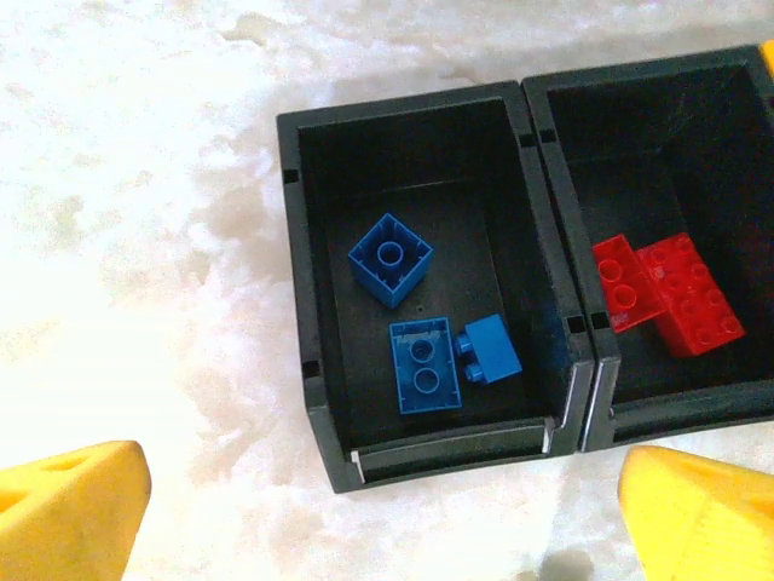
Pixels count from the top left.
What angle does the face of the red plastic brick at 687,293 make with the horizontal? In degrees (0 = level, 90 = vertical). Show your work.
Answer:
Normal (right, down, forward): [-0.05, -0.24, -0.97]
Up: [-0.01, -0.27, -0.96]
Result: 3°
